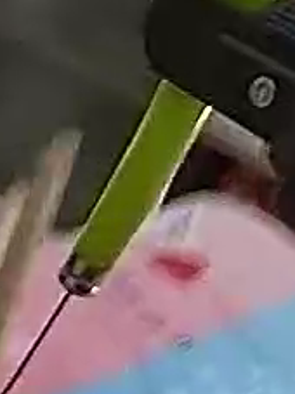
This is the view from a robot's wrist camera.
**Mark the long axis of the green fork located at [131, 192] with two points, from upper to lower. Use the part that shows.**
[186, 91] and [72, 291]

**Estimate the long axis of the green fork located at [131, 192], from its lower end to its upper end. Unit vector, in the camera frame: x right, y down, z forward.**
x=0.47, y=-0.79, z=-0.38

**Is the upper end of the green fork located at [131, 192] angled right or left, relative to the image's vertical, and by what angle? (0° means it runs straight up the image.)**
30° right

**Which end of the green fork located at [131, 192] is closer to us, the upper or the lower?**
Upper

